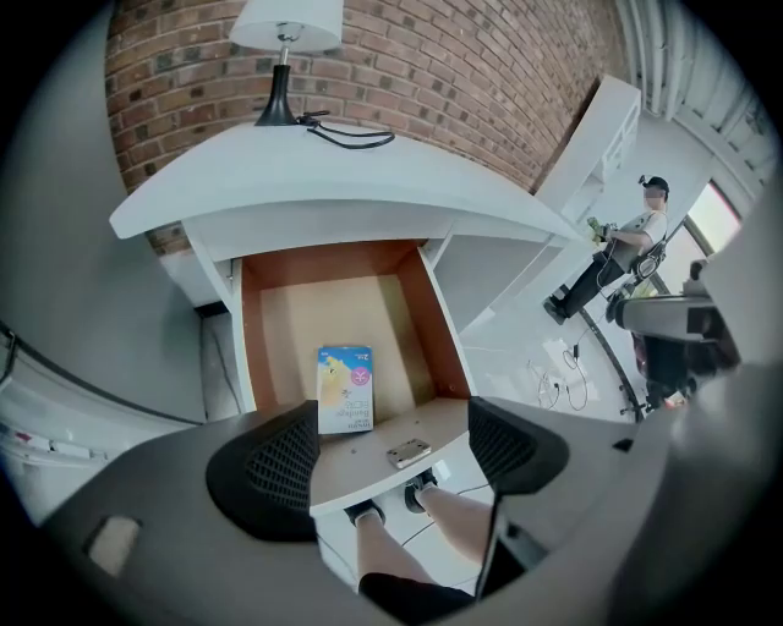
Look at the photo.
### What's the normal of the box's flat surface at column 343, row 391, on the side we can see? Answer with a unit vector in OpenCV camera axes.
[0.35, -0.32, -0.88]

